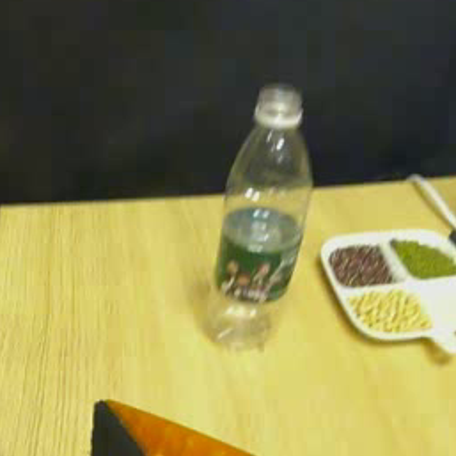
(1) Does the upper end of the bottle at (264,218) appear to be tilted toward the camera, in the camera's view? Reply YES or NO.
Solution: YES
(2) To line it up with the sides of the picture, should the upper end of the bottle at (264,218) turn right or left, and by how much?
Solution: Turn it left by 10 deg
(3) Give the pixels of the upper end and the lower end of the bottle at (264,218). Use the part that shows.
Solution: (281,85) and (233,348)
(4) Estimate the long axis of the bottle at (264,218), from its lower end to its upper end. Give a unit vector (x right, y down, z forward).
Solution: x=0.13, y=-0.90, z=-0.42
